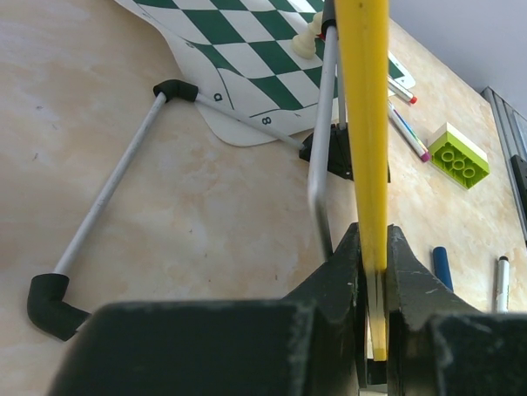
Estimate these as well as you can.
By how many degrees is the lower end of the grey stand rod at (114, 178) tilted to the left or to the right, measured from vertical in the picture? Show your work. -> Ends: lower (57, 273); upper (164, 94)
Result: 31° left.
